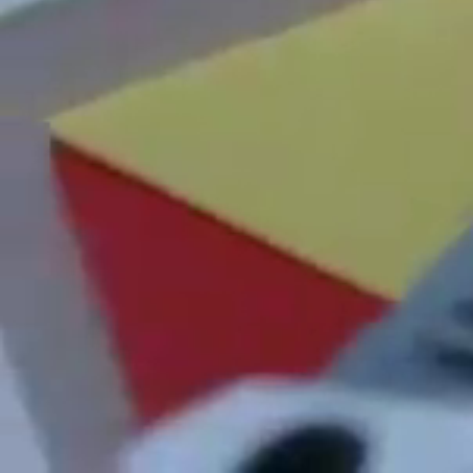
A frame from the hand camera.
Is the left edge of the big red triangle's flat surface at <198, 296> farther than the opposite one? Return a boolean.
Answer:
True
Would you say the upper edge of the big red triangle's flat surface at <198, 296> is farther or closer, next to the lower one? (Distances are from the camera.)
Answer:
Closer.
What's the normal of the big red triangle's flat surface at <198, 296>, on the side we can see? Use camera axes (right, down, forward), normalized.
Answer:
x=-0.48, y=0.27, z=-0.83
